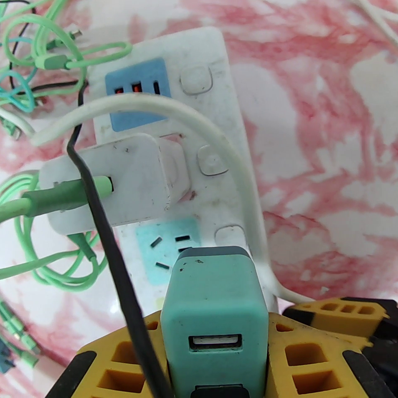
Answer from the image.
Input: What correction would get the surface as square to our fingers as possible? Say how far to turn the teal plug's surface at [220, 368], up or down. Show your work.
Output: Normal (right, down, forward): (-0.07, 0.13, -0.99)
Fingers: (0.01, -0.50, 0.87)
Result: turn it down by 23 degrees
